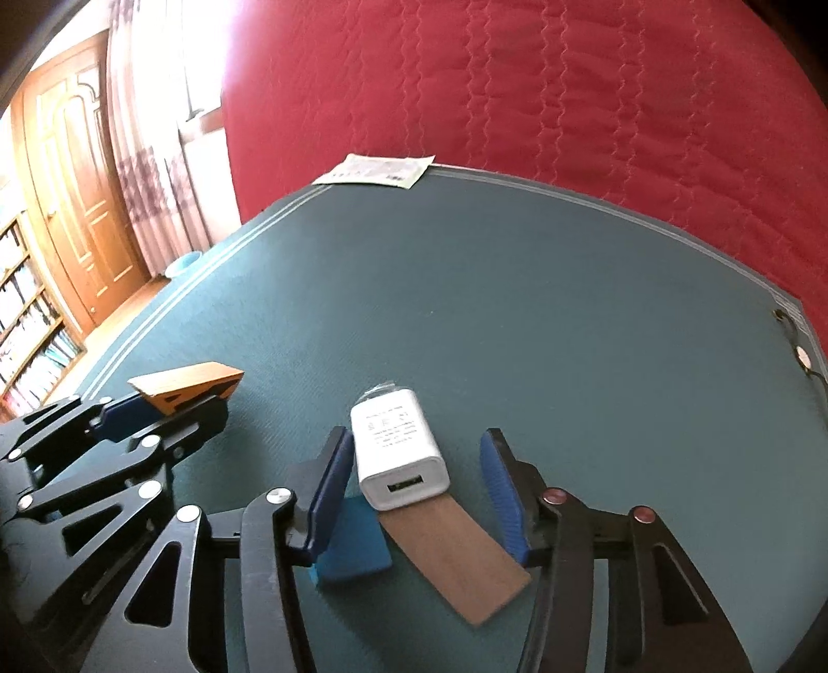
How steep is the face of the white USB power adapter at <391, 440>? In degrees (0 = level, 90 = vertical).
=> 20 deg
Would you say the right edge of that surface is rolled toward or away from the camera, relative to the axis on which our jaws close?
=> Toward the camera
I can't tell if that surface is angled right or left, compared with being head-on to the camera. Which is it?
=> Left
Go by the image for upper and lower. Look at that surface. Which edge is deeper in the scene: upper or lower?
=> The upper edge
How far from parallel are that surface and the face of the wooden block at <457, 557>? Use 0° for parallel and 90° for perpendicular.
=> 21 deg
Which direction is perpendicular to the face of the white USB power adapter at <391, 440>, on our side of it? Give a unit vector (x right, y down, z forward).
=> (-0.23, -0.86, -0.46)
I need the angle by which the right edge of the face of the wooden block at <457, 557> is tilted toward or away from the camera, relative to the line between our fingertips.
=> 4 deg toward the camera
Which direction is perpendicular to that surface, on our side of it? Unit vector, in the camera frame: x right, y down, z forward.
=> (-0.06, -0.68, -0.73)
